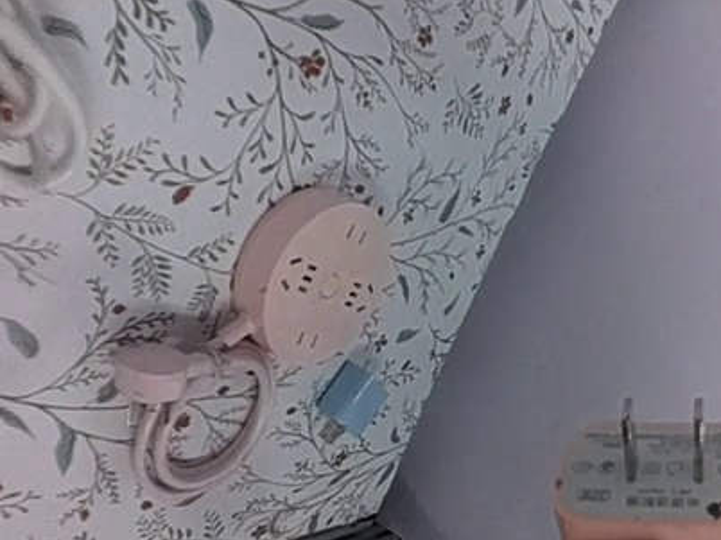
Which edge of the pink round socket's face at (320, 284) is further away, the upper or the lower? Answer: Lower
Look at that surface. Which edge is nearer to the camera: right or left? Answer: Left
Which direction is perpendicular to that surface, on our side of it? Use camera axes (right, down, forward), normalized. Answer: [0.72, 0.38, -0.59]
